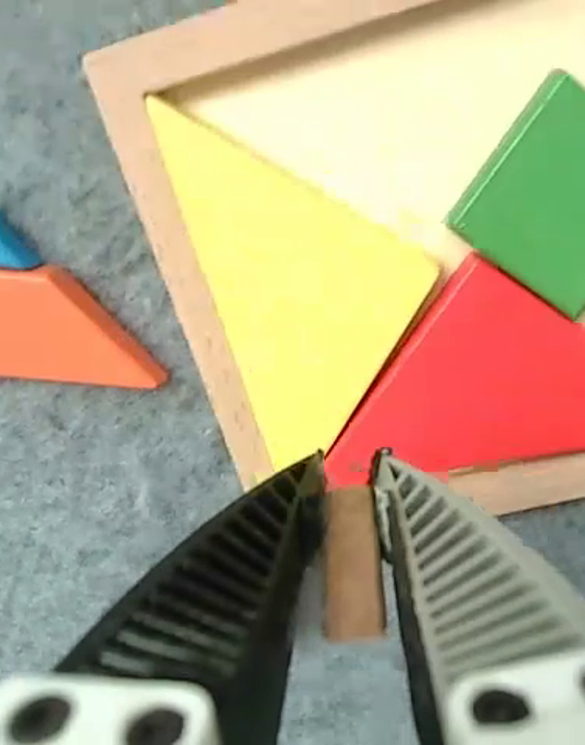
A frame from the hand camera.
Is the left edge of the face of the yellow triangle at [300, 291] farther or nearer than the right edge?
farther

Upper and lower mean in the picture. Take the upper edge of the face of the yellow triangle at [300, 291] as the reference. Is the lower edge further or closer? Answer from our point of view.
further

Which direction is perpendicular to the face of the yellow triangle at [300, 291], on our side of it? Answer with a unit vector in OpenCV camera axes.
[-0.15, 0.37, -0.92]

